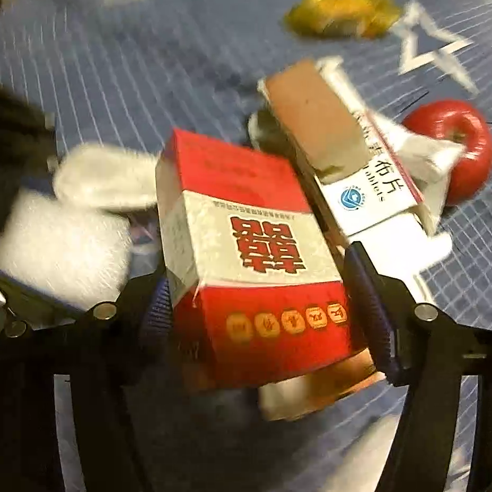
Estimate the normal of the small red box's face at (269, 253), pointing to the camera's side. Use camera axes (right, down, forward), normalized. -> (0.41, -0.53, -0.74)
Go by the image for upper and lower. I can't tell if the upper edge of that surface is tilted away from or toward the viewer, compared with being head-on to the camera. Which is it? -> Away from the viewer
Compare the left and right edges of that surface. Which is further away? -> The right edge
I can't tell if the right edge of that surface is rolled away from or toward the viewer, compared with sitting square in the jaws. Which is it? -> Away from the viewer
